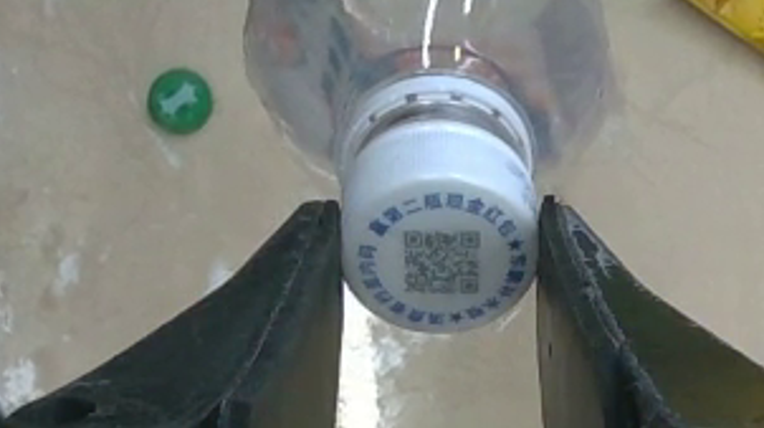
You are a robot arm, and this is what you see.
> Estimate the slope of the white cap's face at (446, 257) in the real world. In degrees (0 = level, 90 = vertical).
40 deg.
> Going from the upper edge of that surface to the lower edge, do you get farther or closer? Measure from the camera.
Farther.
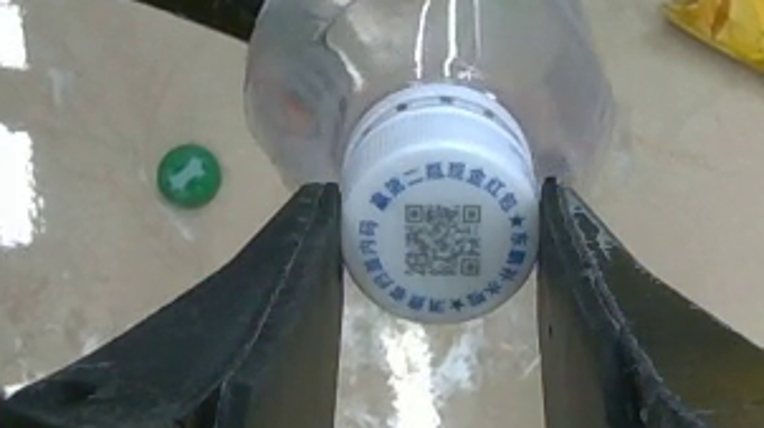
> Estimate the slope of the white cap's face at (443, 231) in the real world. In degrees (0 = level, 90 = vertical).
38 deg.
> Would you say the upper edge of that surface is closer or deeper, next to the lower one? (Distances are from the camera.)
Closer.
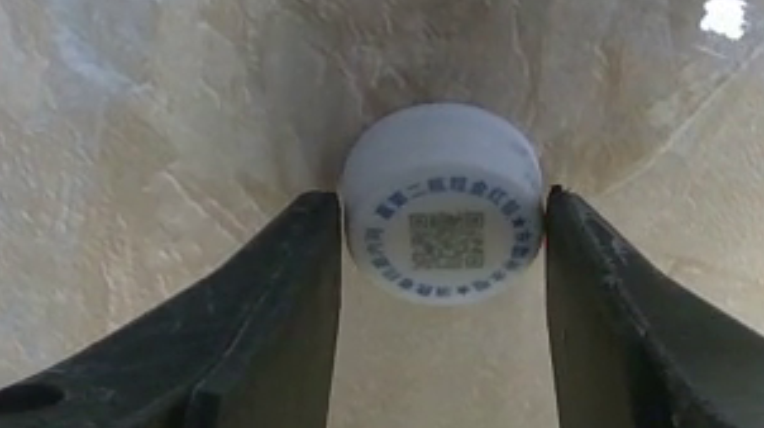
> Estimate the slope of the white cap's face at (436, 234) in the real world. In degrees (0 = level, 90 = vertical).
3 deg.
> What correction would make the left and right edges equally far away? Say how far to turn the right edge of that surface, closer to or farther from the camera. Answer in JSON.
{"turn": "closer", "degrees": 3}
